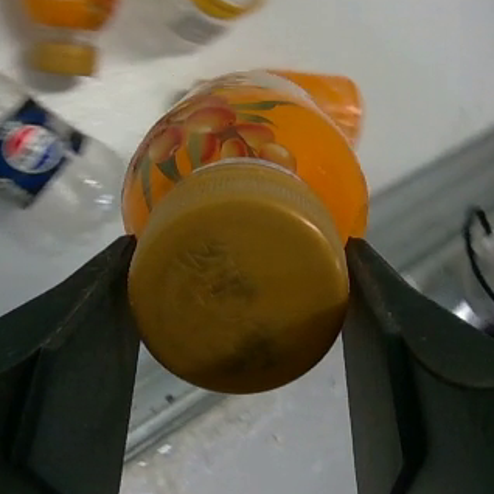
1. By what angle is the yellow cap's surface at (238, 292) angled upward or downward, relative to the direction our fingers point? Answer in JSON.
{"direction": "up", "degrees": 36}
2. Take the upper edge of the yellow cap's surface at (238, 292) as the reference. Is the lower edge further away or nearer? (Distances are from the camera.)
Further away
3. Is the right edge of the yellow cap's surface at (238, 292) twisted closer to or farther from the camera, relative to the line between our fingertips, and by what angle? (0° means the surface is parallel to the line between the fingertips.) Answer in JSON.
{"direction": "farther", "degrees": 3}
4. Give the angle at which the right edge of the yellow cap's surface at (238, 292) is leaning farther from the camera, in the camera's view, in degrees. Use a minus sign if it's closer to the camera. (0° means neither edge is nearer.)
1
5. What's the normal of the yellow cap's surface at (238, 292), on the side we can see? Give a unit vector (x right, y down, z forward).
(0.02, 0.36, -0.93)
